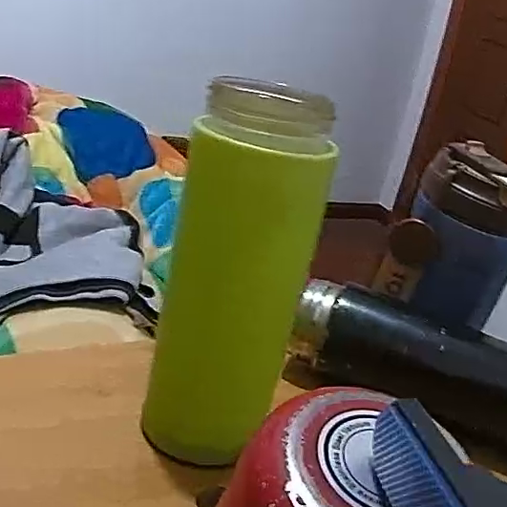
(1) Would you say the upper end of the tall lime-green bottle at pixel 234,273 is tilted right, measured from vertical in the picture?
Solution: Yes
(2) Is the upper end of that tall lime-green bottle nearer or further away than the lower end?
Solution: Nearer
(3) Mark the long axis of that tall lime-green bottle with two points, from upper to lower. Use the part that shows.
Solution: 270,82 and 193,463
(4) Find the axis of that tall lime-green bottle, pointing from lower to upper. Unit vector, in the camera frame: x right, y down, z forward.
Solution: [0.19, -0.90, -0.38]
